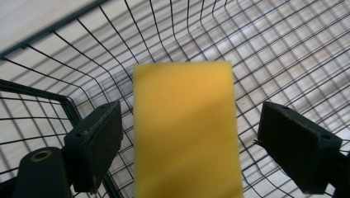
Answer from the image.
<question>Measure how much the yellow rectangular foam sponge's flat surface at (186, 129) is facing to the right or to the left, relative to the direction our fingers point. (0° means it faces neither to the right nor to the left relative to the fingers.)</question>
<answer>Left by 1 degree.</answer>
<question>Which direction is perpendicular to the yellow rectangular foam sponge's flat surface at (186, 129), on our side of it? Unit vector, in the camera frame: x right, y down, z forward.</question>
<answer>[-0.01, -0.14, -0.99]</answer>
